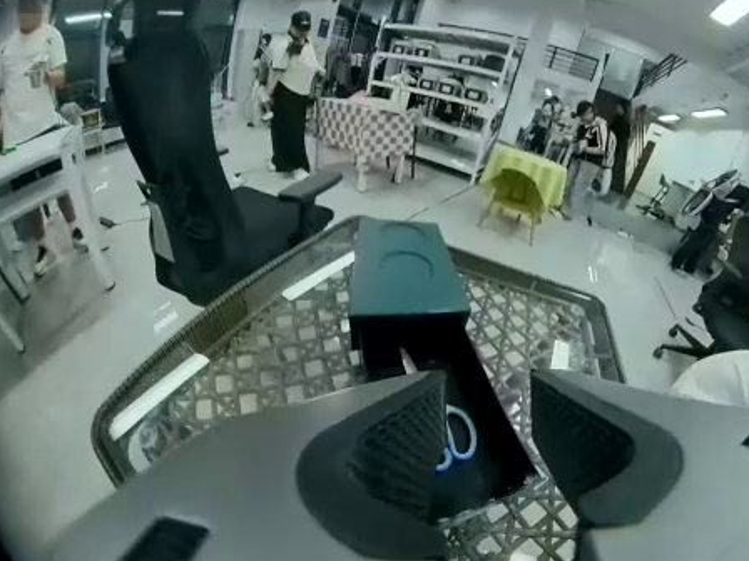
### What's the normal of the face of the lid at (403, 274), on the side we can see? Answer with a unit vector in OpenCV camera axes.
x=0.01, y=-0.76, z=-0.65

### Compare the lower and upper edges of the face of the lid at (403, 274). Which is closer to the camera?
The lower edge.

